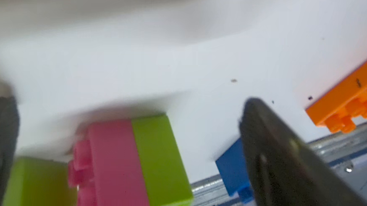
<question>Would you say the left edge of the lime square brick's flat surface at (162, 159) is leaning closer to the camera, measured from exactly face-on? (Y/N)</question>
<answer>Y</answer>
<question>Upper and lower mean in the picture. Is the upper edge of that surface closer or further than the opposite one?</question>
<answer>Further.</answer>
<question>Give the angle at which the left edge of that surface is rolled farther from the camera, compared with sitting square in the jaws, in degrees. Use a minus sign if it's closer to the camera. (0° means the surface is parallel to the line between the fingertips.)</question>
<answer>-14</answer>
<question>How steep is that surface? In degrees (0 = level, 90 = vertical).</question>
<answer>88 degrees.</answer>
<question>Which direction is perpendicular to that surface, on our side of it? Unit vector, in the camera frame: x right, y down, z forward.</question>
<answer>[0.37, -0.48, -0.80]</answer>
